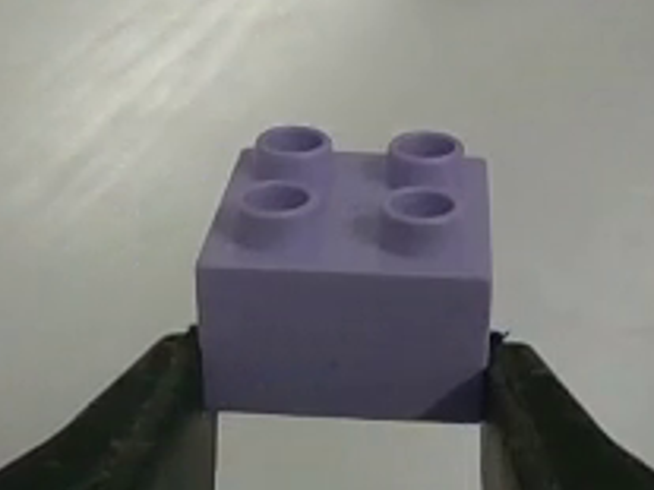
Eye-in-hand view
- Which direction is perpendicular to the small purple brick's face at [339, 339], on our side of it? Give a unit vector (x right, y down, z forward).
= [-0.06, 0.55, -0.83]
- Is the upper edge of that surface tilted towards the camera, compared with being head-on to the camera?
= Yes.
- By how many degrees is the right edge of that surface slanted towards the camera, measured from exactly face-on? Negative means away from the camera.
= 3
